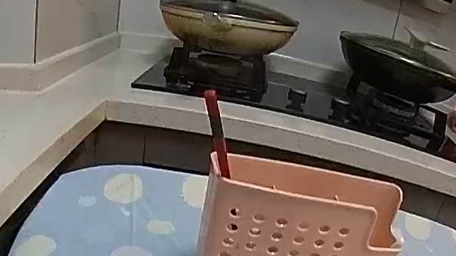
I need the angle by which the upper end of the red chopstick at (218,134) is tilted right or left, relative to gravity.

left by 18°

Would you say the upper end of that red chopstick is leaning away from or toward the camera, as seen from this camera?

toward

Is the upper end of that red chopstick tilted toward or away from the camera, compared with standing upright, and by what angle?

toward by 18°

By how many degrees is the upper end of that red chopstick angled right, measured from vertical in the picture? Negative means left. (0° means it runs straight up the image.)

-11

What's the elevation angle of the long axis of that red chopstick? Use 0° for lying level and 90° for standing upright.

65°

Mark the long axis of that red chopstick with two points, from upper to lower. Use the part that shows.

(209,89) and (226,179)

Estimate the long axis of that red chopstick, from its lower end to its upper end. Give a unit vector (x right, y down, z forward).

(-0.13, -0.81, -0.56)

